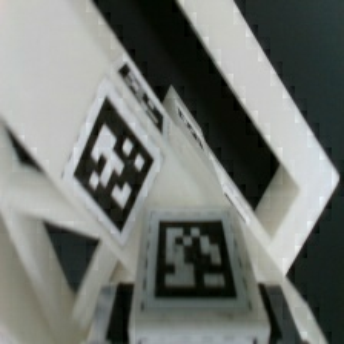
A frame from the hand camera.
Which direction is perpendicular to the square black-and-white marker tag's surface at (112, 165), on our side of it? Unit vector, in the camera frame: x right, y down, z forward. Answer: (0.00, 0.32, -0.95)
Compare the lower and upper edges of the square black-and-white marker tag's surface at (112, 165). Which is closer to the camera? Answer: upper
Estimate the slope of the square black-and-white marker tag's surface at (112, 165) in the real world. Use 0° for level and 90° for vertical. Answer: 3°
